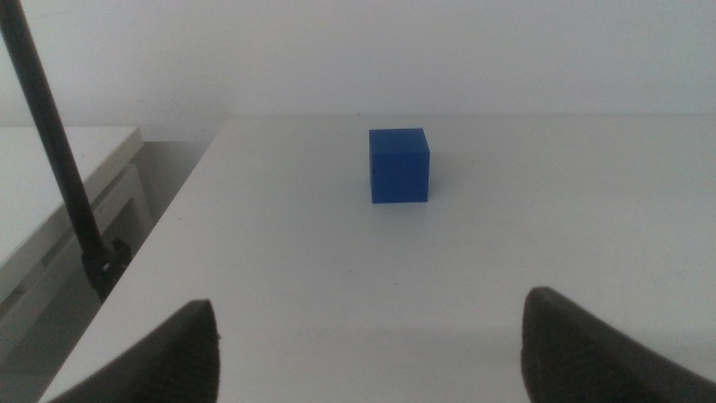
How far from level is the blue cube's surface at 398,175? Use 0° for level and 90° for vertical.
81 deg
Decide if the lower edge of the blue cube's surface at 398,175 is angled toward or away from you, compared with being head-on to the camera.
away
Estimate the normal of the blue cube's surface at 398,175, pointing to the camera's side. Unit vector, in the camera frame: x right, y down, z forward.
(-0.02, 0.65, -0.76)
